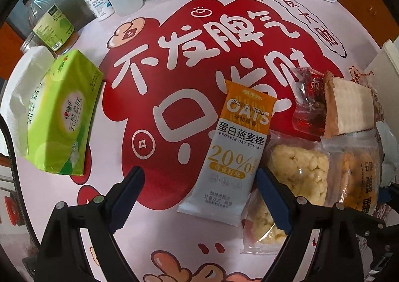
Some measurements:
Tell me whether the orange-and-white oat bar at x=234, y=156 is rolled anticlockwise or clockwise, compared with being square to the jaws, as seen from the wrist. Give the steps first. Ends: upper x=254, y=87; lower x=207, y=223
Axis, lower to upper (right, down, forward): [0.36, -0.92, 0.13]
Fingers: [-0.02, -0.35, 0.94]
Result: Clockwise
